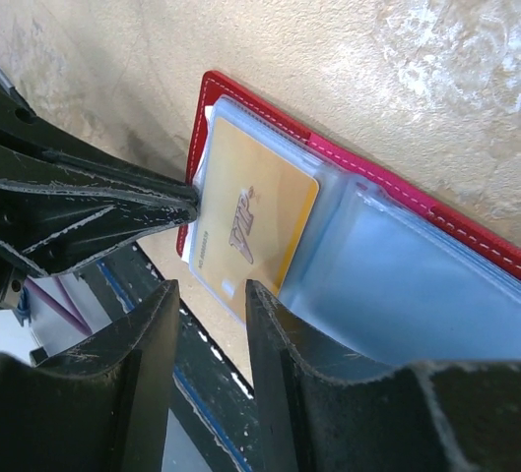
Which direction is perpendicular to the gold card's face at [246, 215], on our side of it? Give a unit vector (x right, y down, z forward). (-0.71, 0.30, -0.64)
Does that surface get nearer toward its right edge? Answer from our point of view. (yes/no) yes
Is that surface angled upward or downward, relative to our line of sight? down
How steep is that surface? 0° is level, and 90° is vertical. 3 degrees
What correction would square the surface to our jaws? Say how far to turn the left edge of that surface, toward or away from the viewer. turn it toward the viewer by 51 degrees
